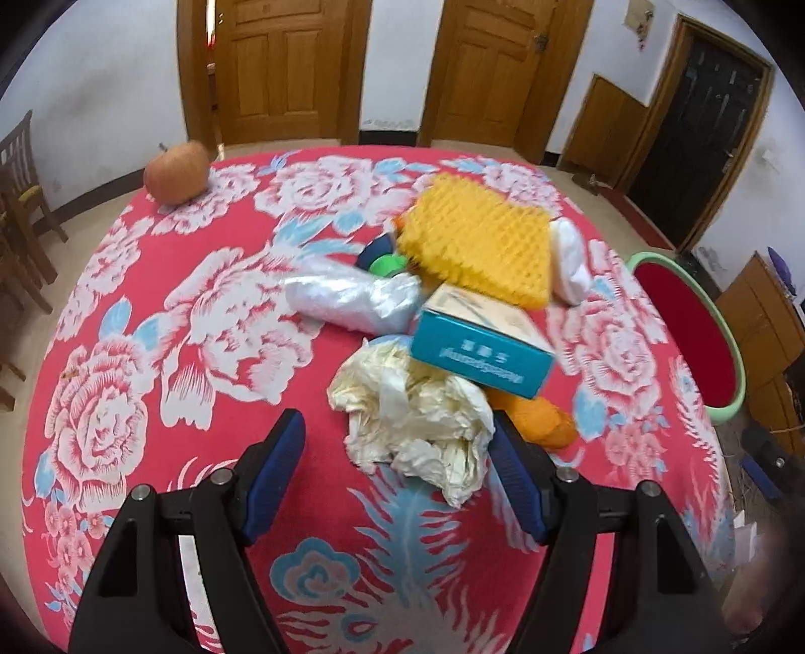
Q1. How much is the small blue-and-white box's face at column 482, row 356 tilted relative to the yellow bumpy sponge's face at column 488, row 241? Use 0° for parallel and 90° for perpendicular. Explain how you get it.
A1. Normal (right, down, forward): x=-0.21, y=0.30, z=-0.93
Other normal: x=0.18, y=-0.34, z=-0.92
Result: 44 deg

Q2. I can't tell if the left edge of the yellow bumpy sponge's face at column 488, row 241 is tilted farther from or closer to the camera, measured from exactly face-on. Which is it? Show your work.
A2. Normal (right, down, forward): x=0.18, y=-0.34, z=-0.92
Result: Closer

